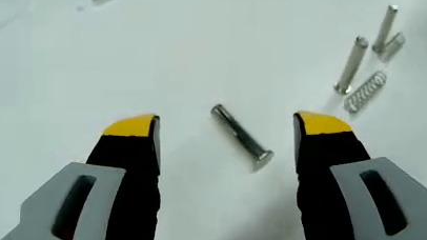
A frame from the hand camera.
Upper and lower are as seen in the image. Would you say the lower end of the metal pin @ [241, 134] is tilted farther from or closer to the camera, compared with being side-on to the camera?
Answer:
Closer to the camera.
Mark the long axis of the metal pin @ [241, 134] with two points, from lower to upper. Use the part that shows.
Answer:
[267, 162] and [215, 105]
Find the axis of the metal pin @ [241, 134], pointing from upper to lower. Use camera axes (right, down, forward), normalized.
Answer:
x=0.52, y=0.67, z=-0.52
